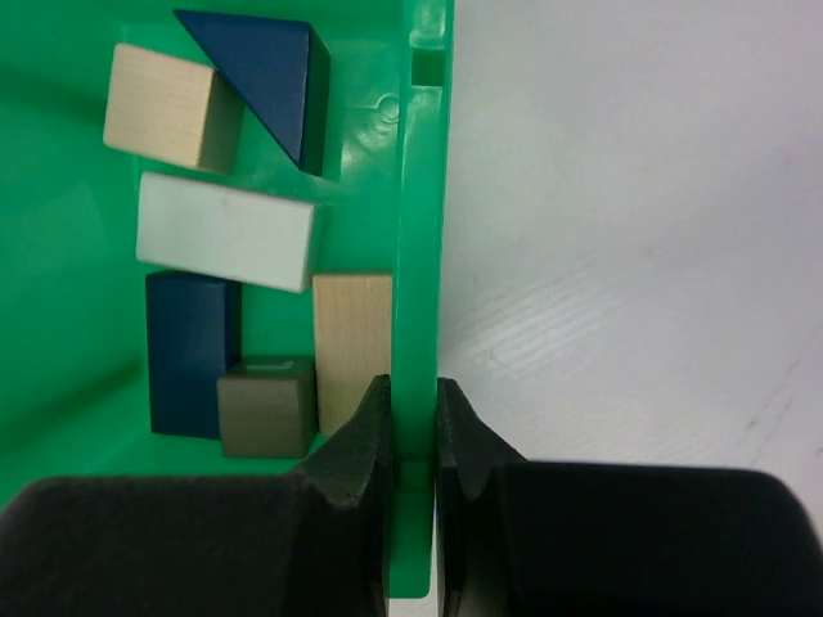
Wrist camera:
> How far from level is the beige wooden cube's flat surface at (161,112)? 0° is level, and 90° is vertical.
4°
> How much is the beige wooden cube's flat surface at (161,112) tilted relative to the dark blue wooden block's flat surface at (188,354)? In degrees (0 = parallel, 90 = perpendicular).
3°
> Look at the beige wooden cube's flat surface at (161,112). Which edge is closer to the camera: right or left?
right
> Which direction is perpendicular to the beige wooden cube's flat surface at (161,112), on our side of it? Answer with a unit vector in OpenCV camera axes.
x=-0.11, y=0.13, z=-0.98
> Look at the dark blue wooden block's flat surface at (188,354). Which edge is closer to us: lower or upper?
upper
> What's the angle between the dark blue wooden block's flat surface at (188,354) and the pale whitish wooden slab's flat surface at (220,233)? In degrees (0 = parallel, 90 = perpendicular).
4°
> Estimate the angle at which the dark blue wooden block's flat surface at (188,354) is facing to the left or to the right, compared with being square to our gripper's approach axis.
3° left
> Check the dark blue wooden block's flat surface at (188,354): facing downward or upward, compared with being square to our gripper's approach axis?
up
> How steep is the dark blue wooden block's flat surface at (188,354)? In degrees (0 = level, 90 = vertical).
2°
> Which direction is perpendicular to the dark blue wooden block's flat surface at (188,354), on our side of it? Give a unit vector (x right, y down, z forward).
x=-0.06, y=0.13, z=-0.99
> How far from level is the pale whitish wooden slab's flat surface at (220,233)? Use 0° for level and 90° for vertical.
3°
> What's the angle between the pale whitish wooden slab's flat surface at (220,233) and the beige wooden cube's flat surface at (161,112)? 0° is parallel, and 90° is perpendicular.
2°
